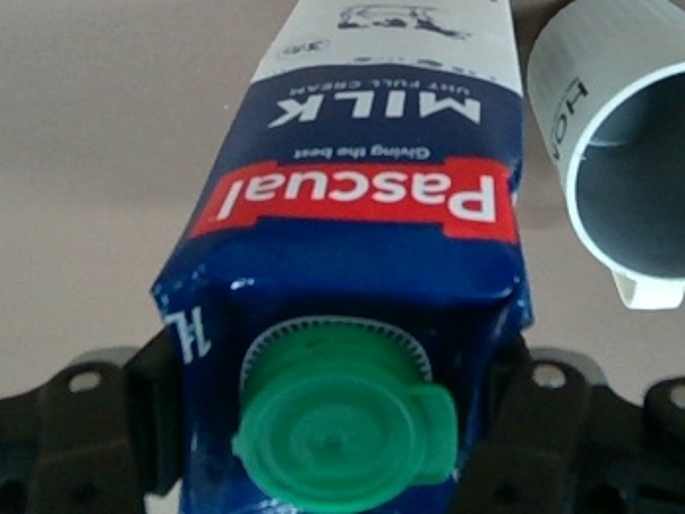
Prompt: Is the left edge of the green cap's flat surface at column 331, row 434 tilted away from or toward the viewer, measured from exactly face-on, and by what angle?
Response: 1 degree away from the viewer.

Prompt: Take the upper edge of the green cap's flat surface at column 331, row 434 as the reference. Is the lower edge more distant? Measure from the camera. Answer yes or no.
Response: Yes.

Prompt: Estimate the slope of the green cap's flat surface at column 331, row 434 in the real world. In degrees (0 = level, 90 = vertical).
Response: 9 degrees.

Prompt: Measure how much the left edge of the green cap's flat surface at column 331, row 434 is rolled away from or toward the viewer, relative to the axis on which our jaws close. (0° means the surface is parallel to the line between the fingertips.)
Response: 3 degrees toward the viewer.

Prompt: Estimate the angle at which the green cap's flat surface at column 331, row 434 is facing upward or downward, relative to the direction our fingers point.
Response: 7 degrees downward.

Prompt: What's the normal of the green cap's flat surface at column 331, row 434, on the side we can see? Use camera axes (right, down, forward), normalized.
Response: x=-0.01, y=0.45, z=-0.89

